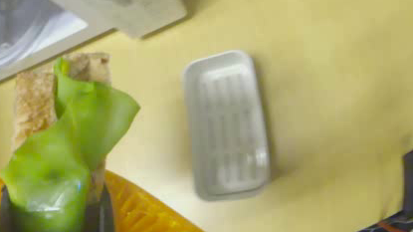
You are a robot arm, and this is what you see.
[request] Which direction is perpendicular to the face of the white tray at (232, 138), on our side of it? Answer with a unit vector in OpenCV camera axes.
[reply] x=-0.13, y=-0.04, z=-0.99
